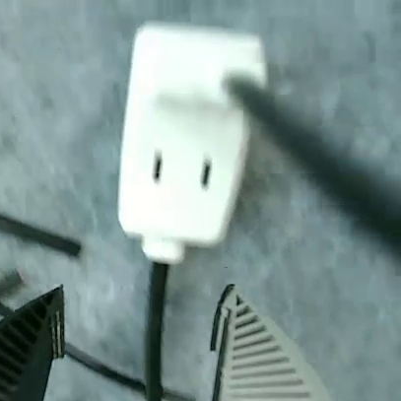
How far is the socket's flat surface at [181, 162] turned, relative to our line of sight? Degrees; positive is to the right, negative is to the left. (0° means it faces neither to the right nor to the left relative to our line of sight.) 3
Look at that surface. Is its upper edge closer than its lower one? Yep
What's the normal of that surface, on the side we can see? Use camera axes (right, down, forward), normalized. [0.08, 0.30, -0.95]
